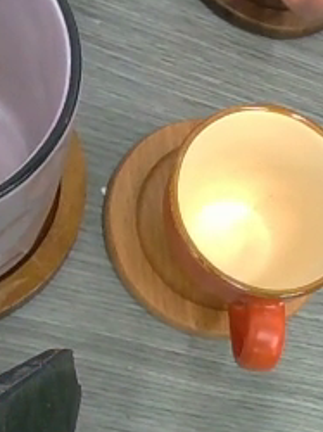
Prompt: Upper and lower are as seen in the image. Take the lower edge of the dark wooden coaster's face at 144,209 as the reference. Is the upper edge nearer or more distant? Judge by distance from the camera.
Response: More distant

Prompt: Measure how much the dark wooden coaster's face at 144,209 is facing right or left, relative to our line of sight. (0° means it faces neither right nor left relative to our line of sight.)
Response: Right by 14 deg

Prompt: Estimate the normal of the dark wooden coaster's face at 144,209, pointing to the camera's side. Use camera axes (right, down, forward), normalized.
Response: [0.24, -0.35, -0.91]

